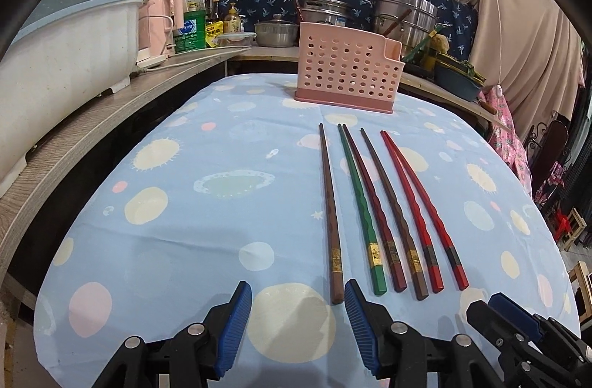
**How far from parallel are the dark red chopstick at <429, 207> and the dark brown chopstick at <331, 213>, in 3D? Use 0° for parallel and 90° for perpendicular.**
4 deg

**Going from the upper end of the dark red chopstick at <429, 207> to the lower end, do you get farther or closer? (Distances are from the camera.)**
closer

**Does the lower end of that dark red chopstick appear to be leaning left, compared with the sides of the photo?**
no

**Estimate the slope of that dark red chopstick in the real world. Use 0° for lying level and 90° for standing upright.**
0 deg

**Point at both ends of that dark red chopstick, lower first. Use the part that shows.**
<464, 289> and <382, 130>

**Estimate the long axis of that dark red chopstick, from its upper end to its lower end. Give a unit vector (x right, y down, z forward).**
(0.03, 0.68, -0.73)

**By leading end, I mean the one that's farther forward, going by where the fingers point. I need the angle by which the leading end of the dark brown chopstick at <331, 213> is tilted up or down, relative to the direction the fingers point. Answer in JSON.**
{"direction": "up", "degrees": 35}

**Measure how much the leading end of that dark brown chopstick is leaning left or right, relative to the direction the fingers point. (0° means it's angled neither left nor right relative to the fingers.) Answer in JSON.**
{"direction": "right", "degrees": 2}

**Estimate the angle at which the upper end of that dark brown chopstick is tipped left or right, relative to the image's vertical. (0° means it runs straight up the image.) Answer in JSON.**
{"direction": "left", "degrees": 5}

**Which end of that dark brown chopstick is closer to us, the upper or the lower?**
lower

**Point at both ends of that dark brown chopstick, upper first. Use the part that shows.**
<320, 123> and <337, 304>

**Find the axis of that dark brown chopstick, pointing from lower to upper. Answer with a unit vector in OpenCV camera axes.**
(0.03, -0.67, 0.74)

